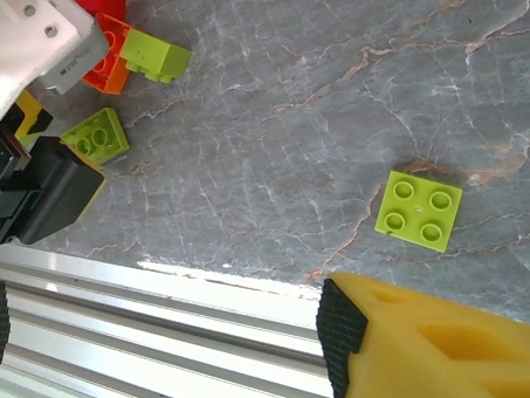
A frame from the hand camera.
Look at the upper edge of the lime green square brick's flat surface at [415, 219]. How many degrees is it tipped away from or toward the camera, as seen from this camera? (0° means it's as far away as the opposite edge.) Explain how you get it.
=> Normal (right, down, forward): (-0.33, 0.10, -0.94)
Result: Toward the camera by 8 degrees.
